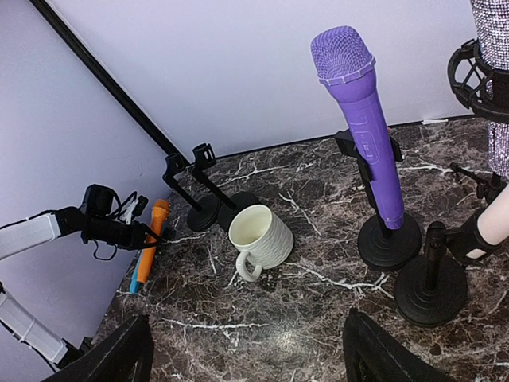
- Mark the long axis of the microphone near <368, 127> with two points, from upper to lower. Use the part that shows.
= <327, 30> and <396, 229>
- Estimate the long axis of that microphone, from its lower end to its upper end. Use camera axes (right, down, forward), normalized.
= x=-0.51, y=-0.64, z=-0.57
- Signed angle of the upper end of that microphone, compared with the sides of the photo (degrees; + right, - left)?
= -19
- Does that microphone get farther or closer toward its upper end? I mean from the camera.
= closer
